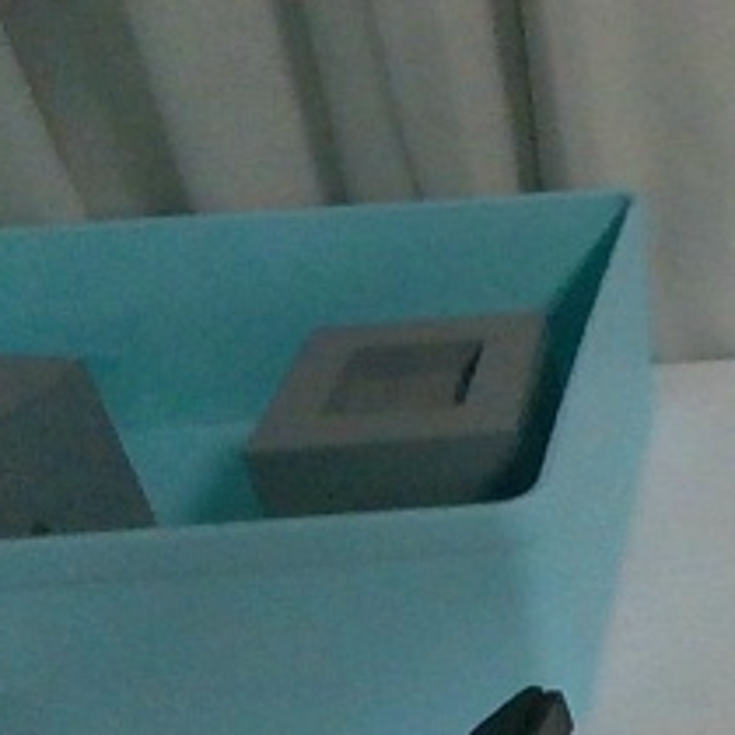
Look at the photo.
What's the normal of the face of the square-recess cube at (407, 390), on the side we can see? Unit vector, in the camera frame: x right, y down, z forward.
(-0.21, -0.85, -0.48)
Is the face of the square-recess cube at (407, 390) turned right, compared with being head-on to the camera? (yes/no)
no
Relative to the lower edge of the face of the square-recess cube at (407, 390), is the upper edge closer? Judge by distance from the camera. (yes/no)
no
